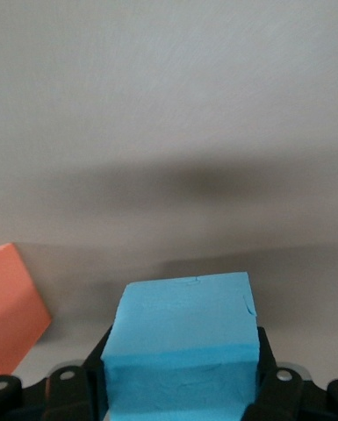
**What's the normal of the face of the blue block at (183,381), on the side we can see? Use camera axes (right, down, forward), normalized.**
[-0.09, 0.14, -0.99]

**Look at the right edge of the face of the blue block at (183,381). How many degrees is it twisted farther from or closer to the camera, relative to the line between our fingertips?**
2 degrees farther

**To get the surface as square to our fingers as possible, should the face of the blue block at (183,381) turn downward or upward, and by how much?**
turn it 4 degrees up

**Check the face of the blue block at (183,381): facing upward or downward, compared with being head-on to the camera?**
down

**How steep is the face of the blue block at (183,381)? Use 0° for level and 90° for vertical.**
8 degrees

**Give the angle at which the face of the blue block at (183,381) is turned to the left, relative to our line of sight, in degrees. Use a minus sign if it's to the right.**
3

